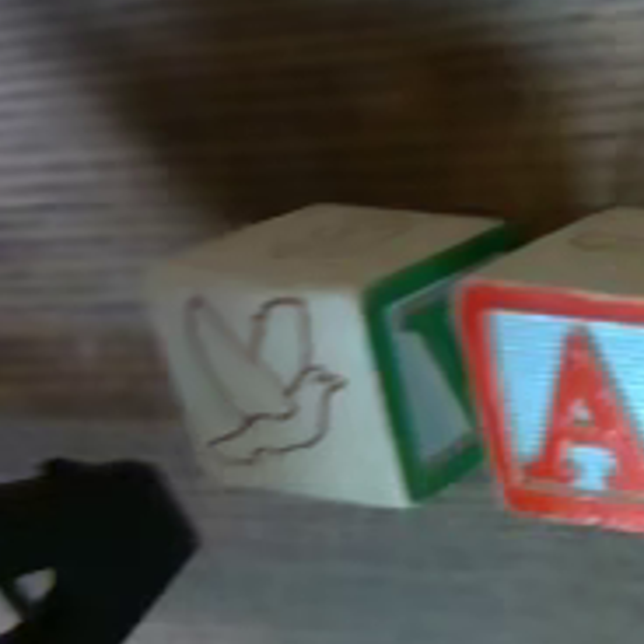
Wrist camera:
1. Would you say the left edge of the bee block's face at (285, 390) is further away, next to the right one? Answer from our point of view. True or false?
True
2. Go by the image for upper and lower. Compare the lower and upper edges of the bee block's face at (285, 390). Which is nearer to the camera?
Upper
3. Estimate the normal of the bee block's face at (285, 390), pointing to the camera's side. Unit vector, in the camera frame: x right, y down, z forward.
[-0.66, 0.36, -0.66]
